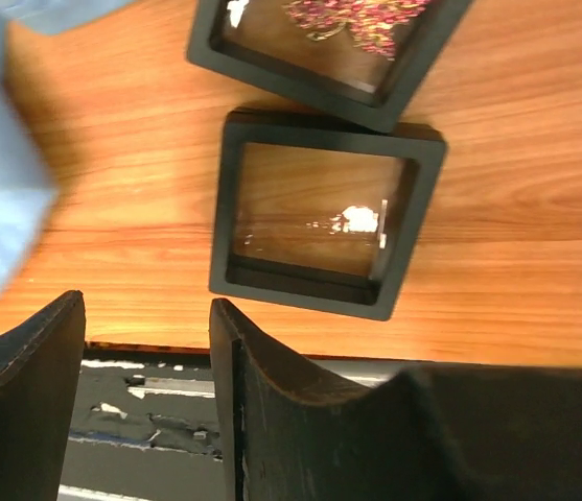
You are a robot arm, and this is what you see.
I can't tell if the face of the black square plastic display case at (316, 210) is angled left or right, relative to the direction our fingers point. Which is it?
left
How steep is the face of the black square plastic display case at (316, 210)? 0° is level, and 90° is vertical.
1 degree
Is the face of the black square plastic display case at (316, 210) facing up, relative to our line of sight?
no
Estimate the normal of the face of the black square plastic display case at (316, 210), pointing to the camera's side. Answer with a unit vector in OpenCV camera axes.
(-0.05, 0.46, -0.89)
